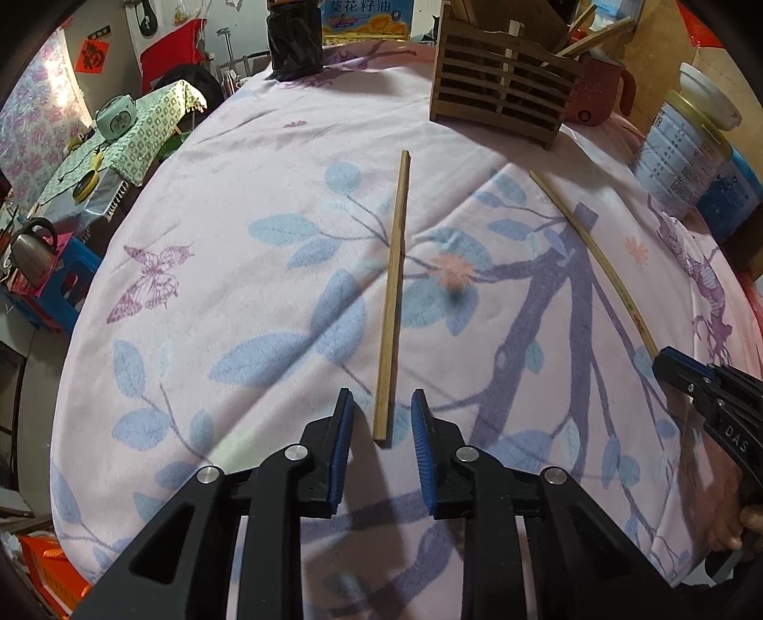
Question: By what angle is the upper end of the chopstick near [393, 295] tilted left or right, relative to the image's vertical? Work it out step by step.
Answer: Ends: upper [405, 150]; lower [379, 441]
Result: 5° right

